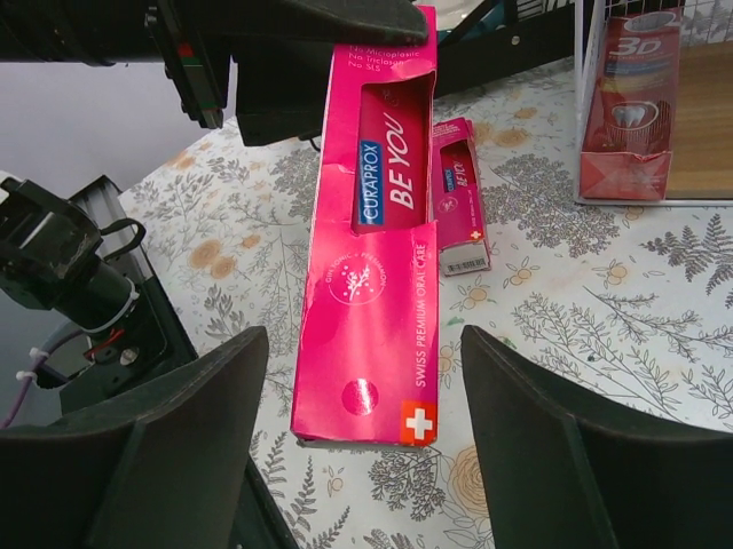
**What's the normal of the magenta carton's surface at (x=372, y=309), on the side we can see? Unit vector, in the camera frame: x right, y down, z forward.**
[-0.02, -0.42, -0.91]

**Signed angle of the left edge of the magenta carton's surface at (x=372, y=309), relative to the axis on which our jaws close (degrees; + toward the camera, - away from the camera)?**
-1

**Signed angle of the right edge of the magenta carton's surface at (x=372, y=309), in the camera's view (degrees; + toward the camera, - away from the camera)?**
0

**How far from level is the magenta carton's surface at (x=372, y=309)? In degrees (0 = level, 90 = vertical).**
24 degrees

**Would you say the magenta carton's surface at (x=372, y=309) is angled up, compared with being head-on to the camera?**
yep

